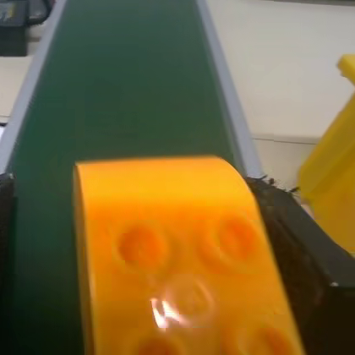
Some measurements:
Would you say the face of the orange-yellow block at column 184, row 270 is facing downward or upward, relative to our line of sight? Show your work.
Normal (right, down, forward): x=0.25, y=-0.48, z=-0.84
Result: upward

